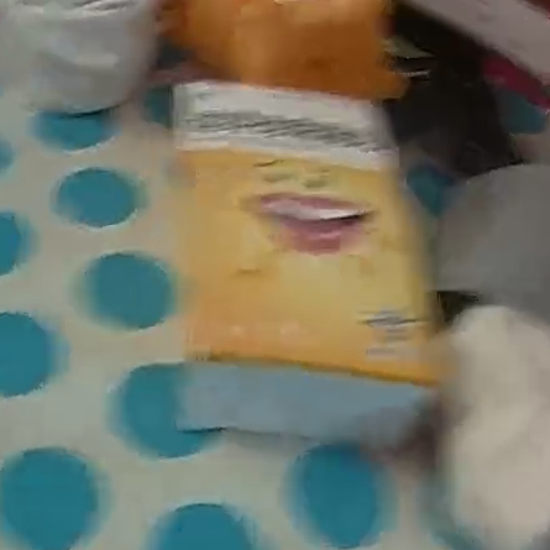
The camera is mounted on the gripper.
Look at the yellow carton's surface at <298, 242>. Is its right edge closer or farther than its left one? farther
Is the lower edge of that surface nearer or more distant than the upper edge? nearer
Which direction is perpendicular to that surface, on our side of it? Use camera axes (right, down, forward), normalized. x=0.15, y=-0.62, z=-0.77
